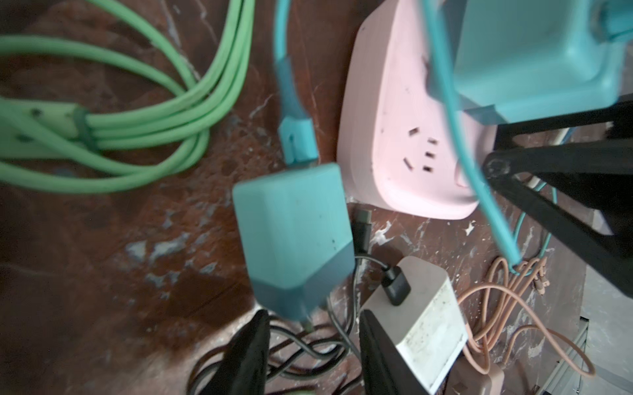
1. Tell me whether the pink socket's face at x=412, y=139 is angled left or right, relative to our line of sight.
right
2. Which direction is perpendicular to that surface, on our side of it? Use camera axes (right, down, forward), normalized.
x=0.49, y=0.16, z=-0.86
